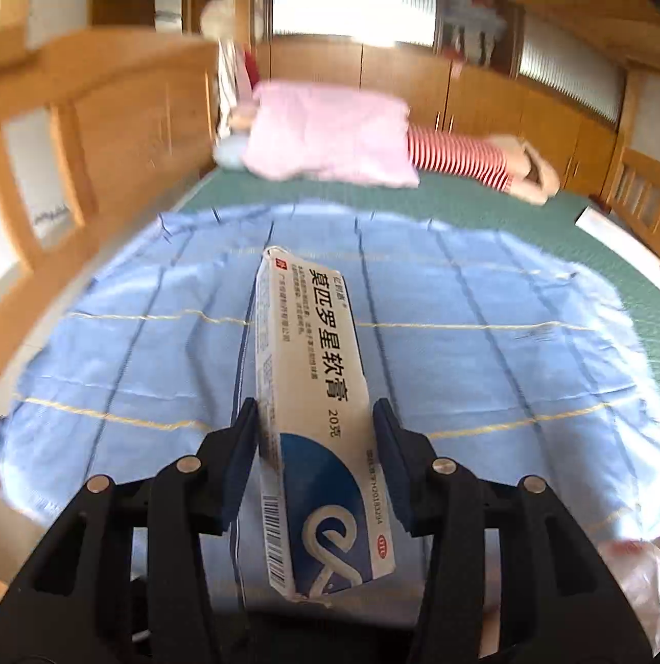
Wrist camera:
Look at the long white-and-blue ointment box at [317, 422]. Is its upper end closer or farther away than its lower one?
Farther away.
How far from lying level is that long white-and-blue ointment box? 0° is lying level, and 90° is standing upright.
11 degrees.
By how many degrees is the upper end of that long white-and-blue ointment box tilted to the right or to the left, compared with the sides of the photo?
5 degrees left.
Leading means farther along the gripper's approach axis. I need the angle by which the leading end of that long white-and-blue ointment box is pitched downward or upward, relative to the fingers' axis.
41 degrees up.
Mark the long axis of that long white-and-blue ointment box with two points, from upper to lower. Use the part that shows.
[302, 244] and [333, 597]
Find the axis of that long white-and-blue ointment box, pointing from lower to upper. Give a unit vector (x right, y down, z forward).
x=-0.10, y=-0.84, z=0.54
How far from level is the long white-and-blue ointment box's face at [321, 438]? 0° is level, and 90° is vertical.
24 degrees.
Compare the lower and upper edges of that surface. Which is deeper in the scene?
Upper.
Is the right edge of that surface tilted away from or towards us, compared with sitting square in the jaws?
Away.
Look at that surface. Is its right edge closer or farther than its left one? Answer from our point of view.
Farther.
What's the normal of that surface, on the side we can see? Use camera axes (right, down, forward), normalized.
x=0.43, y=-0.53, z=-0.73
